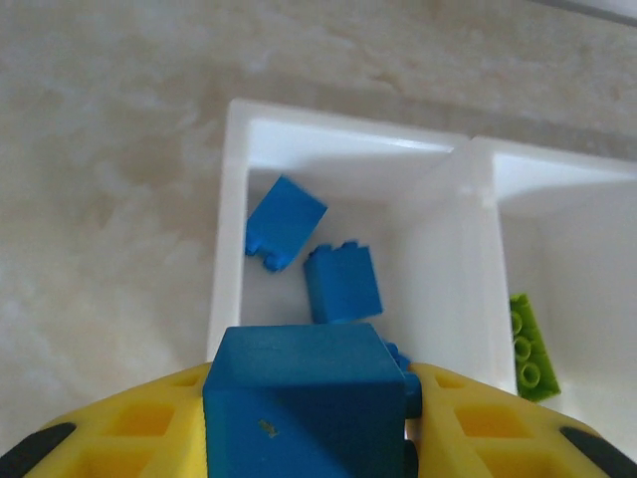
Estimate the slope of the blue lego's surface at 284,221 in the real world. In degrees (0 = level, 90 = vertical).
2 degrees.
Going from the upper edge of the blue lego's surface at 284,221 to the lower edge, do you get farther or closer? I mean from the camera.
Closer.
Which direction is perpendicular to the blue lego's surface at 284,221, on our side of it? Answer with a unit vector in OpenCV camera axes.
(0.29, -0.24, -0.93)
